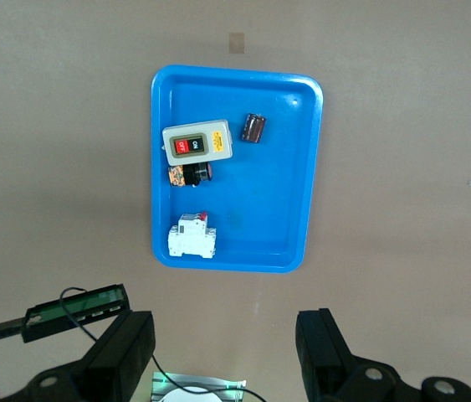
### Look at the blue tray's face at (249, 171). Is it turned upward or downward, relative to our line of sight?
down

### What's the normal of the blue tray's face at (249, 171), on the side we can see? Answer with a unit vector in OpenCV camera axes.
(-0.01, 0.28, -0.96)

